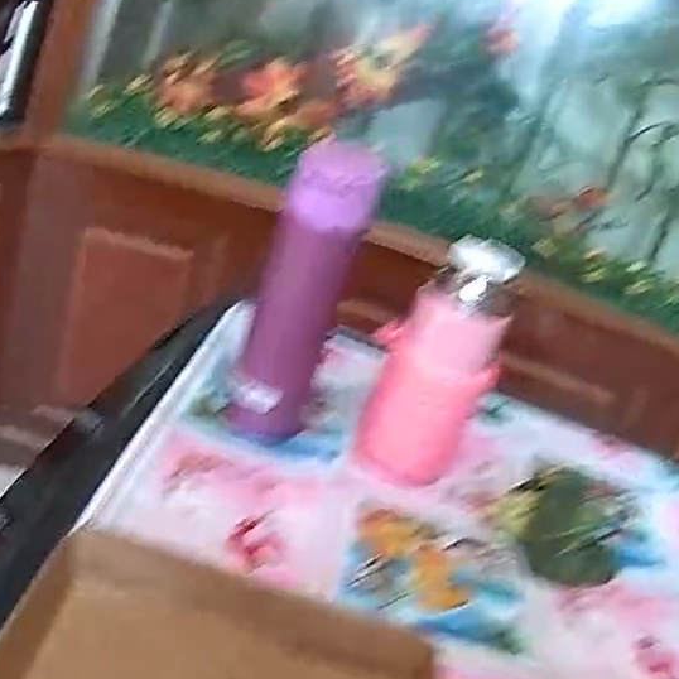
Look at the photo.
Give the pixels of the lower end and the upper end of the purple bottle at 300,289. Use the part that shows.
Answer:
254,438 and 350,142
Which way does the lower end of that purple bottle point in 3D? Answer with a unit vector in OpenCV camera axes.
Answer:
[-0.30, 0.88, 0.36]
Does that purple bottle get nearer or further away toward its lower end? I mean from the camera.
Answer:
further away
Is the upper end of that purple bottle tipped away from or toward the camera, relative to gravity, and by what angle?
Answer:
1° toward the camera
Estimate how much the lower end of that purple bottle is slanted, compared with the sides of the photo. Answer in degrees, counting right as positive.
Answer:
-18
